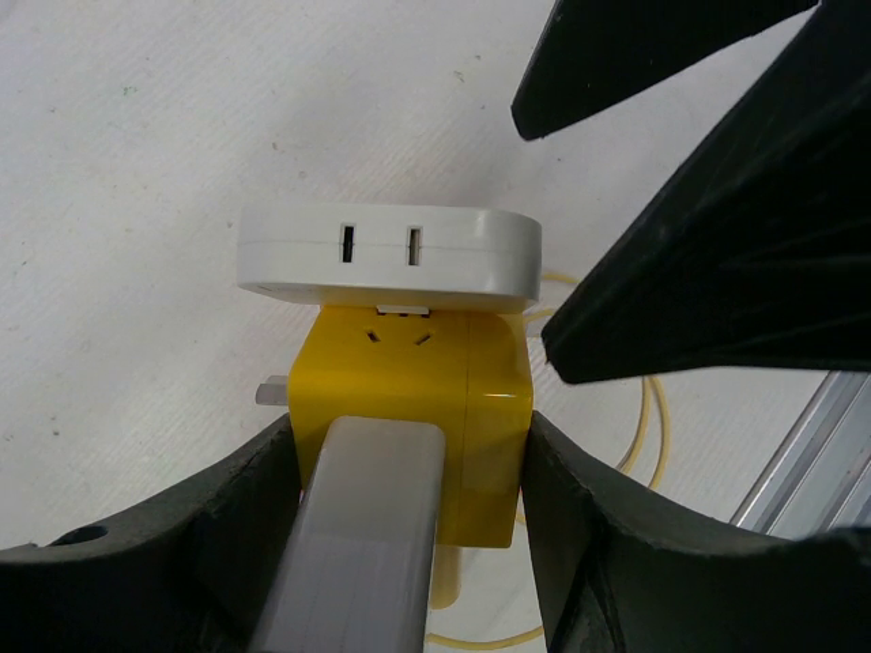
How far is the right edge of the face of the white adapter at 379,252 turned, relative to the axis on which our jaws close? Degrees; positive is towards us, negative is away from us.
2

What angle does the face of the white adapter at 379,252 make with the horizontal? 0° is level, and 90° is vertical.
12 degrees

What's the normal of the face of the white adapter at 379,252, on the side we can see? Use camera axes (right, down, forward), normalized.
x=-0.04, y=0.00, z=-1.00

